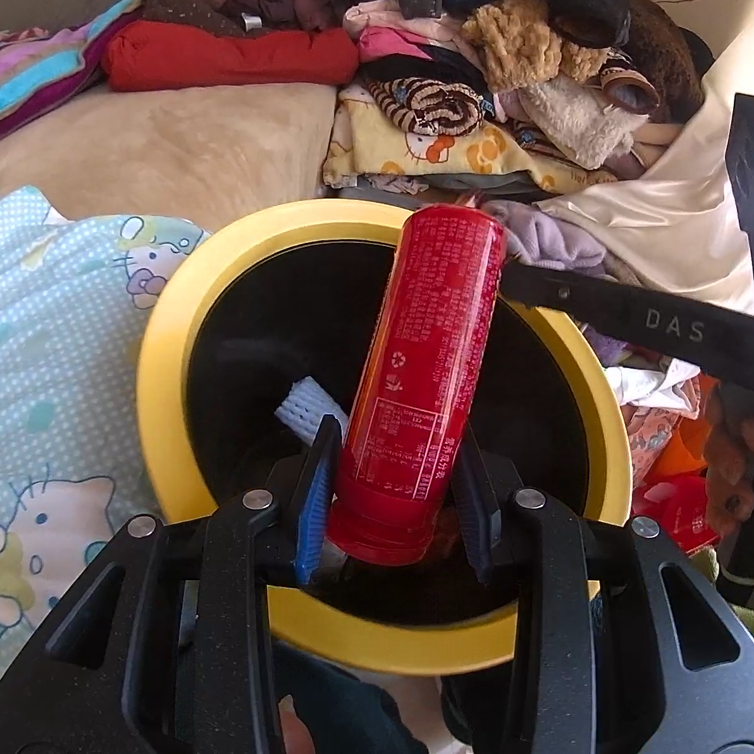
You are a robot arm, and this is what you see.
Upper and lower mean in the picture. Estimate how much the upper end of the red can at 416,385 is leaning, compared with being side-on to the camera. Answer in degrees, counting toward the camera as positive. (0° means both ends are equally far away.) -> 1
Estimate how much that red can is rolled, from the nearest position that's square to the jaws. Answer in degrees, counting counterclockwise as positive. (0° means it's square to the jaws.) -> -16
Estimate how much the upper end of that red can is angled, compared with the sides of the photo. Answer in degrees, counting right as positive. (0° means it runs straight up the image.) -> 15
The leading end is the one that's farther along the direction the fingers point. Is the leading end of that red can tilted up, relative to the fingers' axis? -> yes
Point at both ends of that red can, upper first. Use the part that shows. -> 462,206 and 365,561
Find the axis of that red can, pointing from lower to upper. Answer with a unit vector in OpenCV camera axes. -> x=0.27, y=-0.96, z=-0.03
